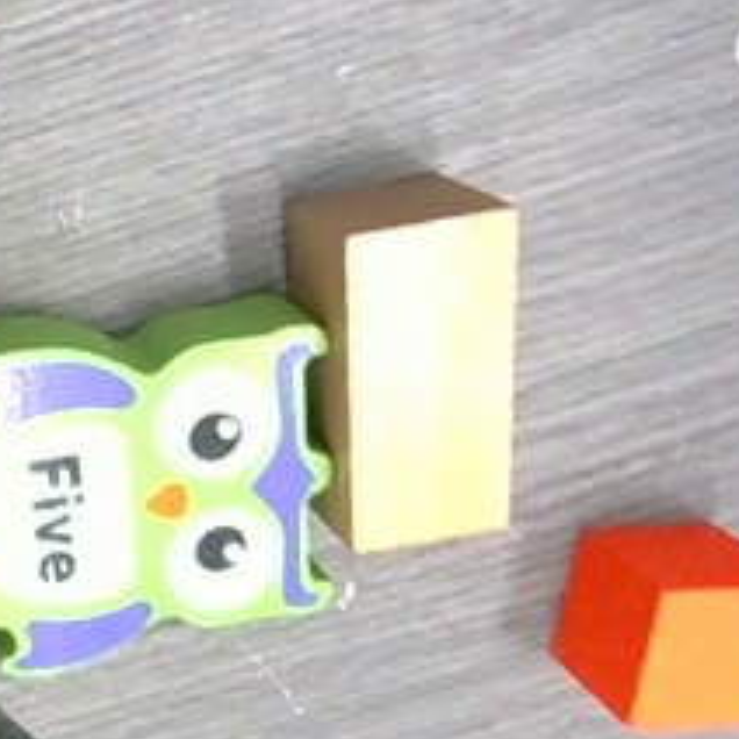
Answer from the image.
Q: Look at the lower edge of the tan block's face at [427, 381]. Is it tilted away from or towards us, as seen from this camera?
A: Away.
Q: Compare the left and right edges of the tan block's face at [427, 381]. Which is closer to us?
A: Left.
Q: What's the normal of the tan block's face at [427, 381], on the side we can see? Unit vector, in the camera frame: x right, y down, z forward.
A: [0.36, 0.31, -0.88]
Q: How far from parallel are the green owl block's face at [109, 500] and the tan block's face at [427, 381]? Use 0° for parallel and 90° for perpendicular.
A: 1°.
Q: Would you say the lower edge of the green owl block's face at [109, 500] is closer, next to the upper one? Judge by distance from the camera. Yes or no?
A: No.
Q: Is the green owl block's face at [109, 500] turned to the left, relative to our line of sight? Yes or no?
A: No.
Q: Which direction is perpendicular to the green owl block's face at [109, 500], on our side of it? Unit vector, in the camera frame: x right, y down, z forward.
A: [0.38, 0.31, -0.87]
